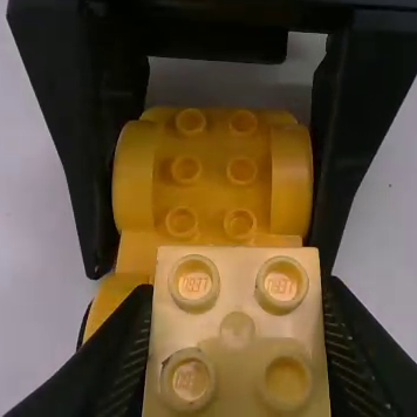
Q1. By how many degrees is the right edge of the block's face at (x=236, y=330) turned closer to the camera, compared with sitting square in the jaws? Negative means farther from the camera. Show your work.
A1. Normal (right, down, forward): x=-0.05, y=-0.32, z=-0.95
Line between the fingertips: x=1.00, y=0.00, z=-0.06
Result: -1

